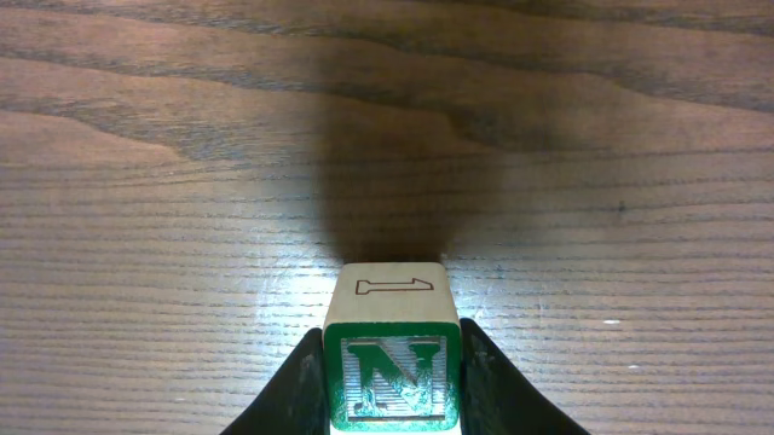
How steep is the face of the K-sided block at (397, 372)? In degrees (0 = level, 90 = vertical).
5 degrees
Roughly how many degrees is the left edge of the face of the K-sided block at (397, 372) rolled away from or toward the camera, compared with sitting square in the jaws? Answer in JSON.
{"direction": "none", "degrees": 0}
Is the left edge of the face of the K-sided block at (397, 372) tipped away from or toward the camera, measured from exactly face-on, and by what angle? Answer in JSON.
{"direction": "toward", "degrees": 1}
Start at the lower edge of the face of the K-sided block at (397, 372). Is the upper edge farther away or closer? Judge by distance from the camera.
Closer
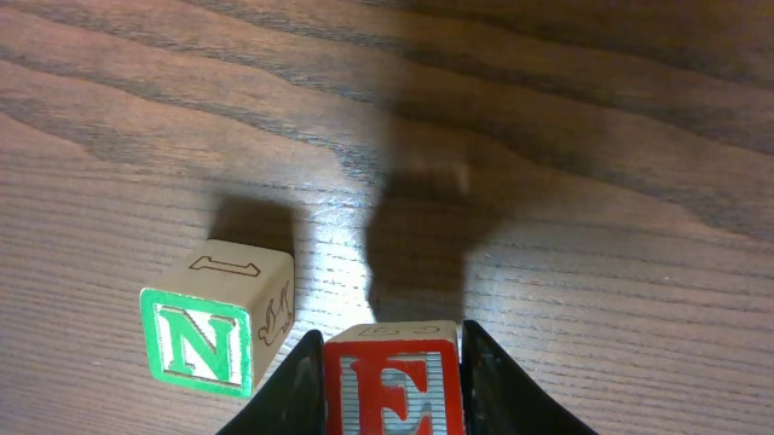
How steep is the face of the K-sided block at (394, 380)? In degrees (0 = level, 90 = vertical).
24 degrees
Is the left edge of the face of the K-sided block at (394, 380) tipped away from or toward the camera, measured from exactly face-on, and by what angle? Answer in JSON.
{"direction": "away", "degrees": 4}
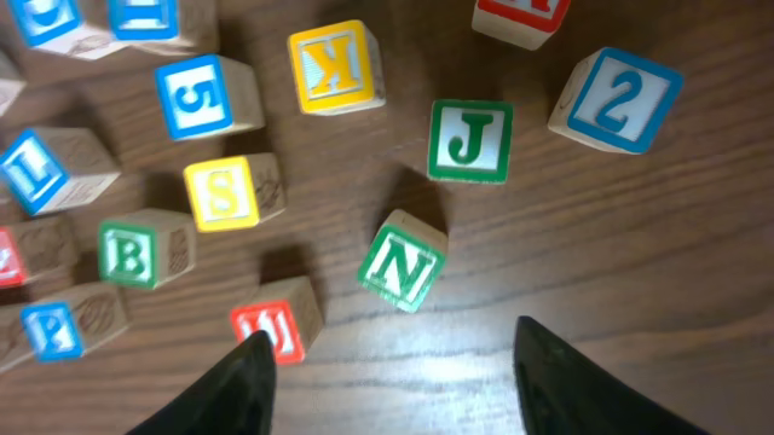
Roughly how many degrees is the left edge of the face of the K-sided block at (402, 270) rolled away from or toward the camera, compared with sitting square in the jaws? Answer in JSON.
{"direction": "away", "degrees": 8}
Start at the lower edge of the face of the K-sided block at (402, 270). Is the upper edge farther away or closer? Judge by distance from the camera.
Closer
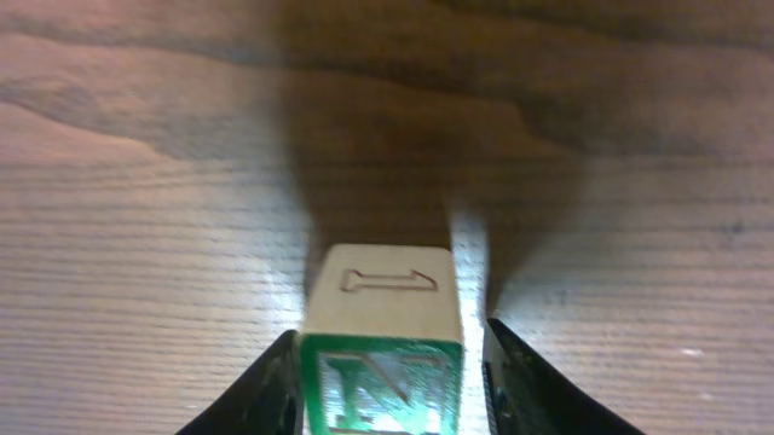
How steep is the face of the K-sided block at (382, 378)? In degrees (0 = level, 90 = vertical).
7 degrees
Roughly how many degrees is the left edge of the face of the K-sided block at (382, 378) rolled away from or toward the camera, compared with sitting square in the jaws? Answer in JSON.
{"direction": "away", "degrees": 3}
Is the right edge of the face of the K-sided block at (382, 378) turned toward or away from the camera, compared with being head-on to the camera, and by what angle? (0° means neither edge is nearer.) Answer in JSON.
{"direction": "toward", "degrees": 5}
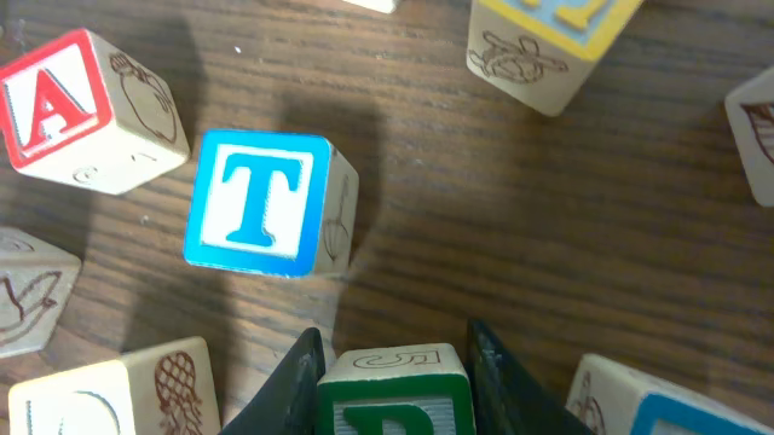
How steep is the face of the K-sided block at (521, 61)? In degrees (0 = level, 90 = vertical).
90 degrees
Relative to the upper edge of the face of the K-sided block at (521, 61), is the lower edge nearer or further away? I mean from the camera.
Further away
